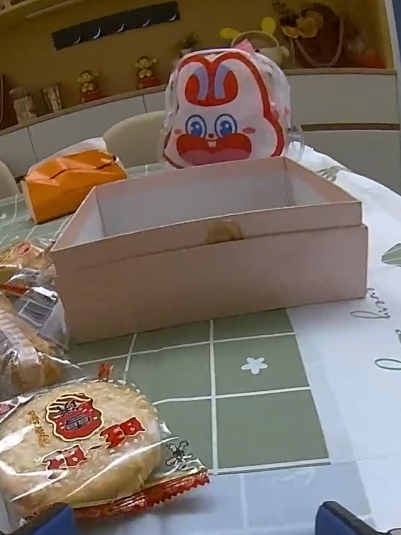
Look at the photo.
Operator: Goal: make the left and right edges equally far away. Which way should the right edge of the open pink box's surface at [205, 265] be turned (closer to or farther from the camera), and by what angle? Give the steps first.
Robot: Normal (right, down, forward): [0.06, 0.30, -0.95]
Result: turn it 4 deg closer to the camera
